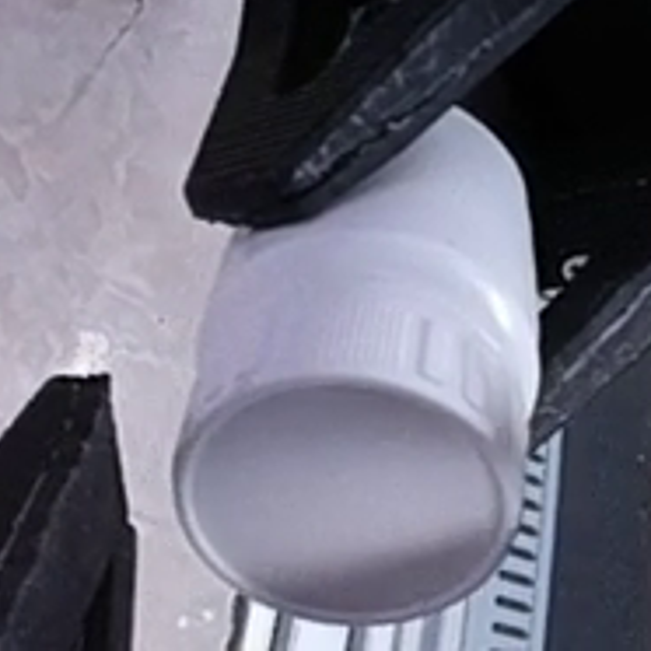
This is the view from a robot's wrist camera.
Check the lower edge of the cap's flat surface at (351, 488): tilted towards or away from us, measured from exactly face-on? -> Away.
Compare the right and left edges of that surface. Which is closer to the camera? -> Right.
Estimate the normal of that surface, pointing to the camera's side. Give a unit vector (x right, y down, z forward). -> [-0.14, 0.52, -0.84]
